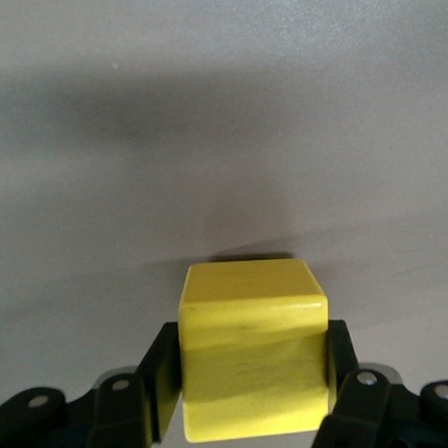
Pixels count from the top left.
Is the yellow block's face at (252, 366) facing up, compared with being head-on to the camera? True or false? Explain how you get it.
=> Normal (right, down, forward): (0.00, 0.16, -0.99)
Result: false
